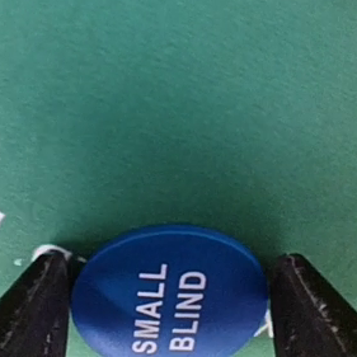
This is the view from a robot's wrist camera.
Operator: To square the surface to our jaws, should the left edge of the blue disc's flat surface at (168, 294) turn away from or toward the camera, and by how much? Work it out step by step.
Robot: Normal (right, down, forward): (0.09, 0.28, -0.96)
Line between the fingertips: (1.00, -0.02, 0.01)
Result: turn it 4 deg away from the camera
